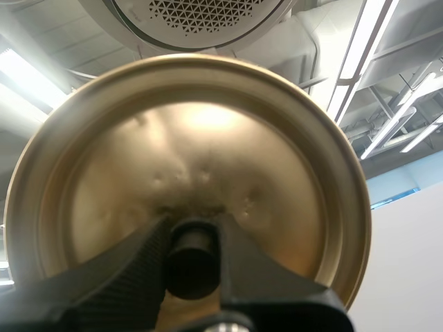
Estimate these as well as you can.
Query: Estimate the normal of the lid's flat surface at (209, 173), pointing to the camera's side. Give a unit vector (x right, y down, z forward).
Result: x=0.00, y=0.13, z=-0.99
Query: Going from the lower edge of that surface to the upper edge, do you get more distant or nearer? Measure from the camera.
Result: Nearer
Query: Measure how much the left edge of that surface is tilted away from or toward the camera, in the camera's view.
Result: 2° away from the camera
